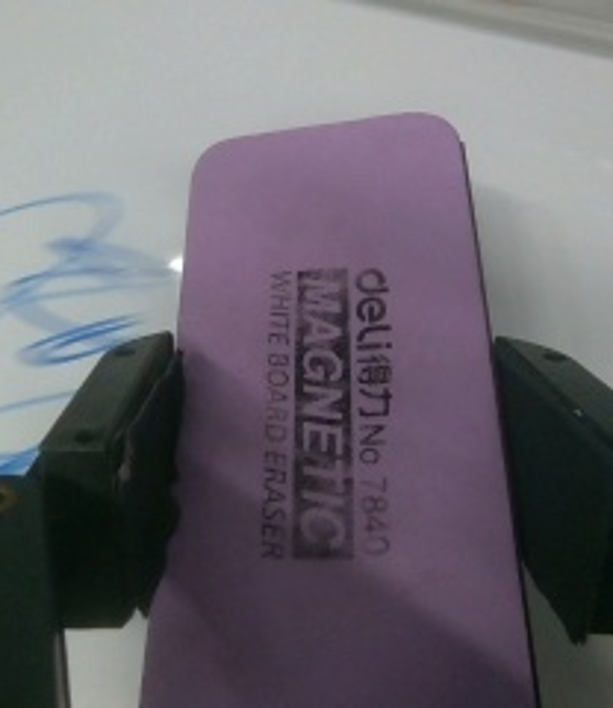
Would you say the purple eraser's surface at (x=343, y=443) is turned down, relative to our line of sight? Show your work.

Normal (right, down, forward): [-0.12, -0.36, -0.92]
Result: no

